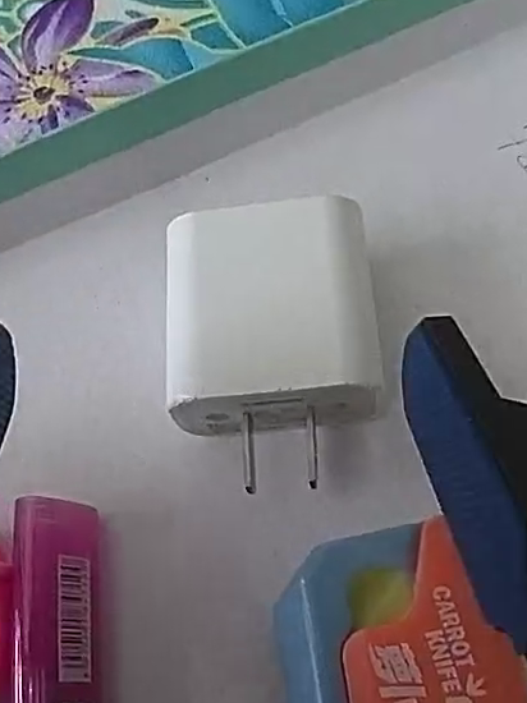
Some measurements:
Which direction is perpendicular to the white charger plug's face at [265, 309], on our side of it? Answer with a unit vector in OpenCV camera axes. (-0.12, -0.33, -0.93)
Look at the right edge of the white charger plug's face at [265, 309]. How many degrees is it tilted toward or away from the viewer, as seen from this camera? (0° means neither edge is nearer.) 7° toward the viewer
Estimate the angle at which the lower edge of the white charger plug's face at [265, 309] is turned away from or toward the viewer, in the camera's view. 23° toward the viewer
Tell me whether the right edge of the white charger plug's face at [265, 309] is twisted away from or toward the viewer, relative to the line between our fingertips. Toward the viewer
